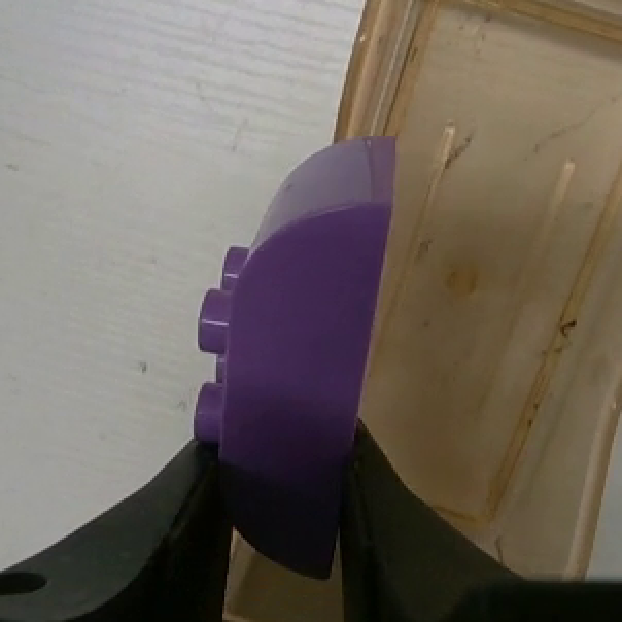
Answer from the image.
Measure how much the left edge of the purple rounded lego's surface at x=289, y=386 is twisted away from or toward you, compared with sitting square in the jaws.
4° away from me
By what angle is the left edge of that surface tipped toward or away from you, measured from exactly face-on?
8° away from me
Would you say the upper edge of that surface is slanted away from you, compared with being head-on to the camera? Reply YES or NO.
NO
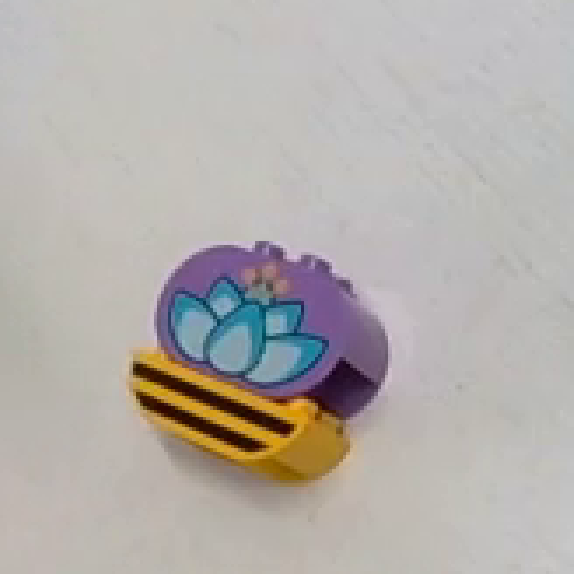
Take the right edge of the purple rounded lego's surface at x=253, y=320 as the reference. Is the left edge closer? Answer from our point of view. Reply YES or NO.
NO
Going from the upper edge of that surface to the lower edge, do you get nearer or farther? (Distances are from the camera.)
Nearer
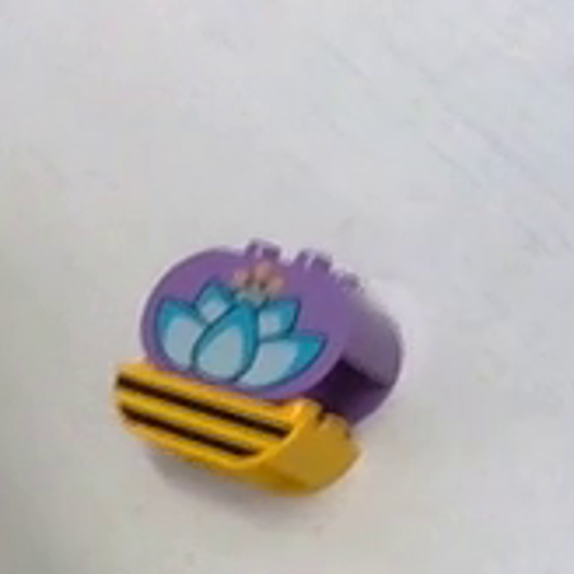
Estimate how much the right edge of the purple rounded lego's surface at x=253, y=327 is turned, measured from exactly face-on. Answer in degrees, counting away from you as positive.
-30
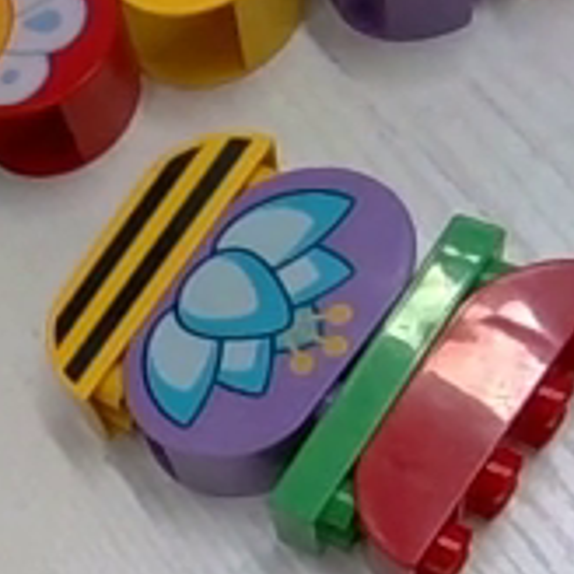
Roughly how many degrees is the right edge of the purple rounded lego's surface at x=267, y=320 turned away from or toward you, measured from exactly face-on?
5° toward me
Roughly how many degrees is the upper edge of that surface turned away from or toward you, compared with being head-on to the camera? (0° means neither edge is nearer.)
21° away from me
